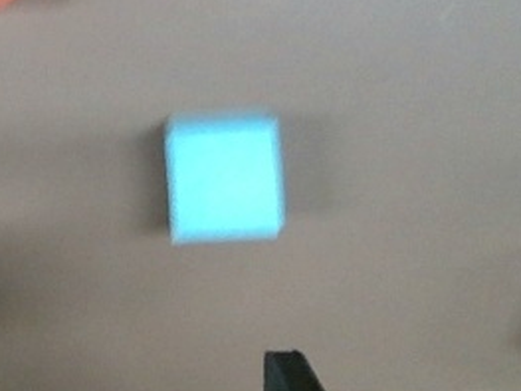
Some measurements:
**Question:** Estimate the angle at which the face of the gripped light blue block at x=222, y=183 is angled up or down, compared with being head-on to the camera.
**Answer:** 11° down

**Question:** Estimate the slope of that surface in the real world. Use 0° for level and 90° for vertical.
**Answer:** 2°

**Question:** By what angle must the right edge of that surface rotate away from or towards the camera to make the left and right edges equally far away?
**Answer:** turn it 3° towards the camera

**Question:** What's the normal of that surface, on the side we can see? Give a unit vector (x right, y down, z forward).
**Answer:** [0.10, 0.20, -0.97]

